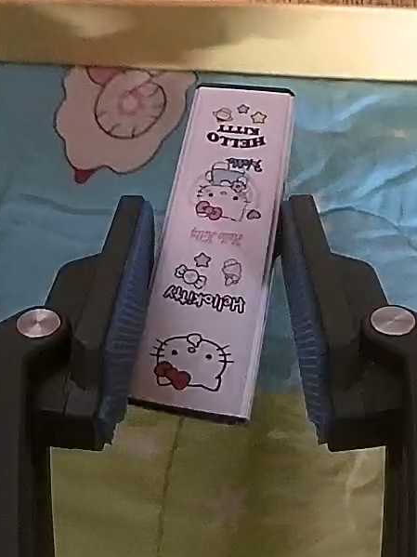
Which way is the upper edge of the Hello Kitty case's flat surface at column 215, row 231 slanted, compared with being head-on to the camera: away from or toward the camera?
Away.
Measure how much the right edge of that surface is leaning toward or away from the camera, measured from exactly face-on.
Toward by 5 degrees.
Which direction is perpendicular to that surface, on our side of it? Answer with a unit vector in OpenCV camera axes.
x=-0.10, y=-0.27, z=-0.96
